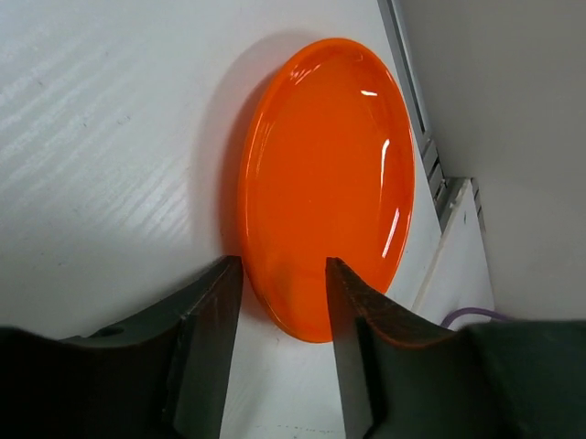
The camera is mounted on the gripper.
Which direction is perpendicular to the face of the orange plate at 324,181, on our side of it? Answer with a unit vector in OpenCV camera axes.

(0.74, 0.12, -0.67)

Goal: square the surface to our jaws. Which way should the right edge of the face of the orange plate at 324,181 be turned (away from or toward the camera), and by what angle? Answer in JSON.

{"turn": "toward", "degrees": 48}

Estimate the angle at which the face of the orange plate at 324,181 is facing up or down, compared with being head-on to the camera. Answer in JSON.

{"direction": "down", "degrees": 5}

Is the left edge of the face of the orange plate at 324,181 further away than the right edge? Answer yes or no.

No

